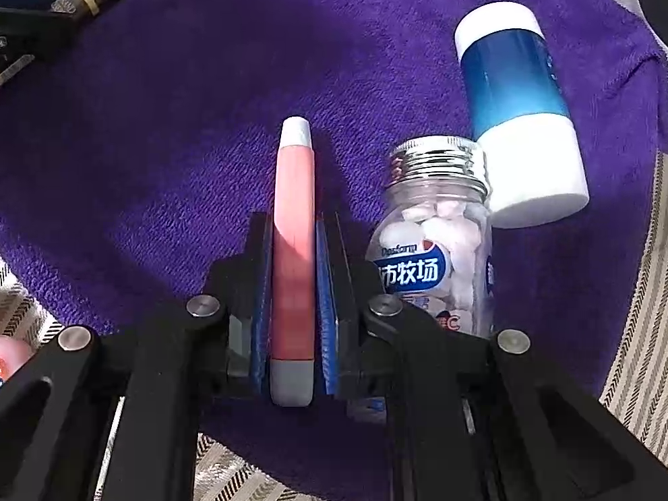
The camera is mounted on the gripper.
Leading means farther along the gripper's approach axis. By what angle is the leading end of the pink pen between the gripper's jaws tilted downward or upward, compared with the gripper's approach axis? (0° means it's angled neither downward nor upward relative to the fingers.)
39° upward
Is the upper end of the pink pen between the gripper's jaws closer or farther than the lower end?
farther
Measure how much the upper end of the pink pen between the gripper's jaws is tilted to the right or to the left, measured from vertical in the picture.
0°
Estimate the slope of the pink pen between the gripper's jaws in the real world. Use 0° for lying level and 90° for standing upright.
7°
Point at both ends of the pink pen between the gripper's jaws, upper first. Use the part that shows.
(x=295, y=117) and (x=293, y=407)
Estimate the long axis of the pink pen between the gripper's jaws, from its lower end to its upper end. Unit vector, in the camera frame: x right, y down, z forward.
[-0.04, -0.95, 0.31]
